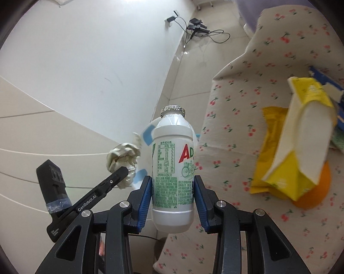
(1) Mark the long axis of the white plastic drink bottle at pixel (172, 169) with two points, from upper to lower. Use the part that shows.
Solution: (172, 104) and (172, 233)
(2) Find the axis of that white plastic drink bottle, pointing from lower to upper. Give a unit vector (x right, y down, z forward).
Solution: x=0.00, y=-0.94, z=0.34
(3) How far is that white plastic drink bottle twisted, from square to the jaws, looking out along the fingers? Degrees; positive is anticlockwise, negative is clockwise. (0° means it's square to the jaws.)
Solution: 0
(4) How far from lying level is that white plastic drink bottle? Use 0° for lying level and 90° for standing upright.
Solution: 6 degrees
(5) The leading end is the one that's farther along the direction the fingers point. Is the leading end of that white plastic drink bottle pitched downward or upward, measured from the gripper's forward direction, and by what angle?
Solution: up by 59 degrees
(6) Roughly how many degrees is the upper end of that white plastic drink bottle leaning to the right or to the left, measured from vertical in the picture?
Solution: 0 degrees
